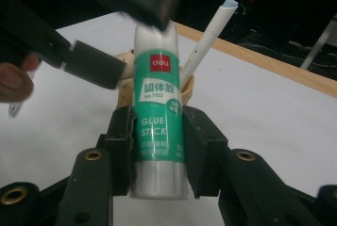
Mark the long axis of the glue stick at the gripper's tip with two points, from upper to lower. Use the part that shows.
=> (153,23) and (163,199)
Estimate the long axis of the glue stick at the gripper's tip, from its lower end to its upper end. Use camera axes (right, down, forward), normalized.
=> (-0.07, -0.92, 0.38)
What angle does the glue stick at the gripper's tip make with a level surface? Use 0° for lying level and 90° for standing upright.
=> 23 degrees
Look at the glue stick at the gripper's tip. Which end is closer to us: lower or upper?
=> lower
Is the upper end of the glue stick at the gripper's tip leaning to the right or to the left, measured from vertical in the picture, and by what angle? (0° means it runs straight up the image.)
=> left by 3 degrees
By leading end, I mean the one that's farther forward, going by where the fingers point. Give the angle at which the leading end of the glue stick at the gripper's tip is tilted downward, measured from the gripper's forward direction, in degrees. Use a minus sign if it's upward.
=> -50
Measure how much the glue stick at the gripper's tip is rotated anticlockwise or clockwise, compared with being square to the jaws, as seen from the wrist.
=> anticlockwise by 1 degree
